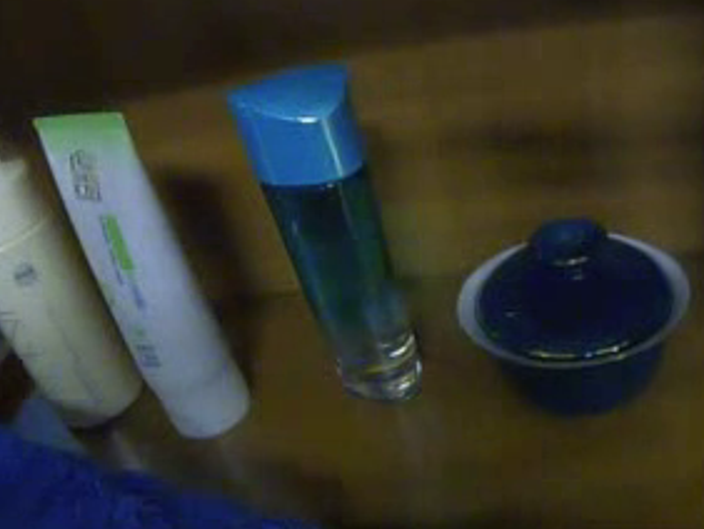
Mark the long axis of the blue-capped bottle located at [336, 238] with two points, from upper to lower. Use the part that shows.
[277, 74] and [400, 402]

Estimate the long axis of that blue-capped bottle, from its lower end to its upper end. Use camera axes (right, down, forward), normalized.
x=-0.26, y=-0.80, z=-0.54

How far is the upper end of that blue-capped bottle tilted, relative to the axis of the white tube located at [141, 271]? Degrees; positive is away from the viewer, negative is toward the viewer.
-7

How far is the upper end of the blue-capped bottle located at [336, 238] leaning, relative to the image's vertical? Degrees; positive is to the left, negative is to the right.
20

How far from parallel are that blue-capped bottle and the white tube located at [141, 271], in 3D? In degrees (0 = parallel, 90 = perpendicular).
7°.

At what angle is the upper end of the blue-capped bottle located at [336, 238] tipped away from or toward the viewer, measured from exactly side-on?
Toward by 32°.

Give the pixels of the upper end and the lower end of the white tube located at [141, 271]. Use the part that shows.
[69, 105] and [226, 434]

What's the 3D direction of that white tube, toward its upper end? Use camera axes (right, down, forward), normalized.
x=-0.26, y=-0.86, z=-0.44

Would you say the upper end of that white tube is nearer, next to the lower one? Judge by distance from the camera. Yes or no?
Yes.

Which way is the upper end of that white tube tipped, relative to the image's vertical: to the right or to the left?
Left.

